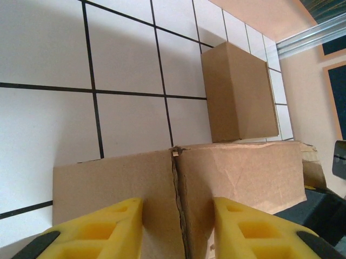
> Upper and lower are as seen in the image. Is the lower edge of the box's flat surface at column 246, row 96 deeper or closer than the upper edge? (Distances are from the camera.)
Closer.
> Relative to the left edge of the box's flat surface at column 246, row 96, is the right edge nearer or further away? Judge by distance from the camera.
Further away.
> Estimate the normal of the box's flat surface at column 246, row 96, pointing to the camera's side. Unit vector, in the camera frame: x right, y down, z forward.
x=0.68, y=-0.15, z=-0.72
